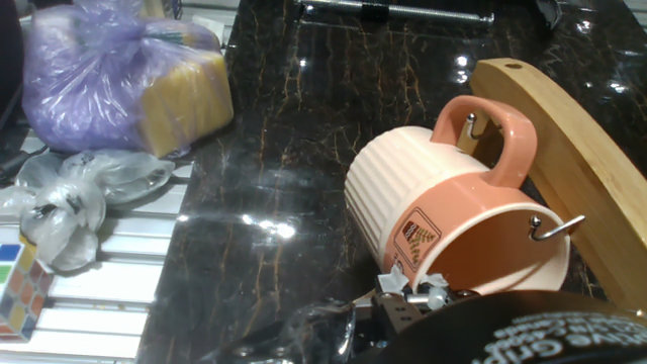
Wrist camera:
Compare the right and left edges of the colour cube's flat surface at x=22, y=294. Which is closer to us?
Left
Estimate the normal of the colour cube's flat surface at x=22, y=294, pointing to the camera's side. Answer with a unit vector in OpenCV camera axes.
x=1.00, y=0.02, z=0.08
